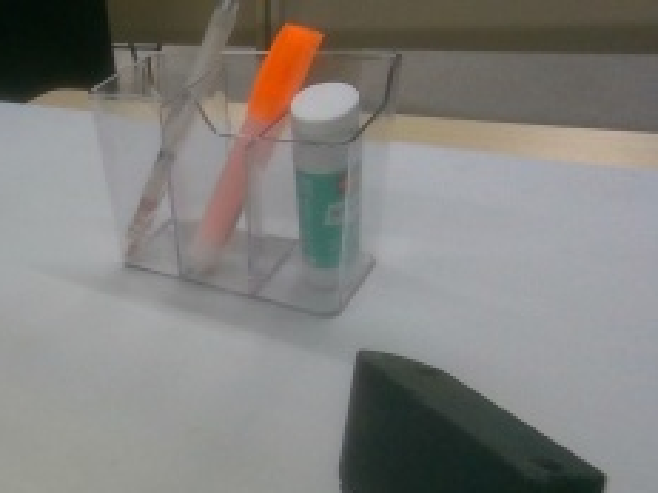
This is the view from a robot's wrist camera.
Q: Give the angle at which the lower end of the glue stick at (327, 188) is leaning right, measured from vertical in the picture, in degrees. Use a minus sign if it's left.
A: 4
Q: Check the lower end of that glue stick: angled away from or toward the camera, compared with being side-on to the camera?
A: Away.
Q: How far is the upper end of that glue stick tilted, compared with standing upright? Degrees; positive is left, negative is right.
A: 6
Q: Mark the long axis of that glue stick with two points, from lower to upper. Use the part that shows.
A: (334, 286) and (320, 84)
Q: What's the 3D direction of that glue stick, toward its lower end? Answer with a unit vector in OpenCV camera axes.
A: [0.08, 0.84, 0.54]
